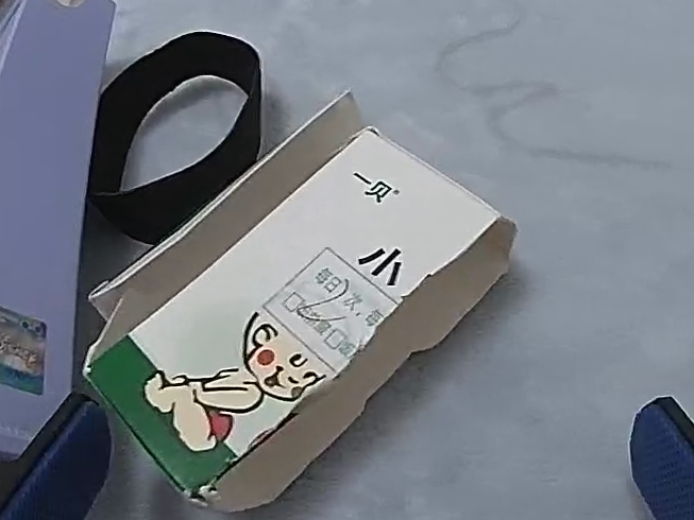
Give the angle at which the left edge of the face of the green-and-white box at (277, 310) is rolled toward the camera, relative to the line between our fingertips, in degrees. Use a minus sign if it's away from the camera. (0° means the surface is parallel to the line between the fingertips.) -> -5
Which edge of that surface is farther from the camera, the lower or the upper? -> The upper edge.
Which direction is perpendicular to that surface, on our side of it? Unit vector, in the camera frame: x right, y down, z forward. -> x=-0.12, y=-0.49, z=-0.86
